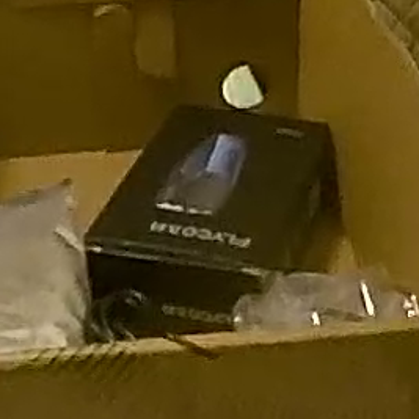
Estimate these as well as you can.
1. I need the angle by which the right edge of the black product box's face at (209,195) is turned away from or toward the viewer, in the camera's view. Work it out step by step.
Normal (right, down, forward): [-0.03, -0.84, -0.55]
Result: 3 degrees toward the viewer
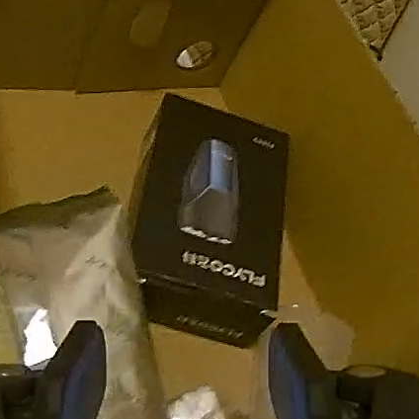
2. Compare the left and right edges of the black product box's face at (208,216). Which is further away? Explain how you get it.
Normal (right, down, forward): [0.35, -0.56, -0.75]
Result: the right edge
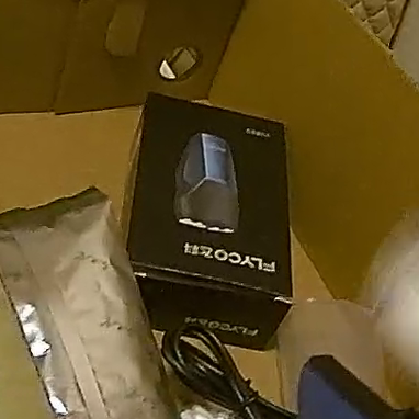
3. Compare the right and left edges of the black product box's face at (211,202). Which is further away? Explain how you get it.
Normal (right, down, forward): [0.28, -0.68, -0.68]
Result: the right edge
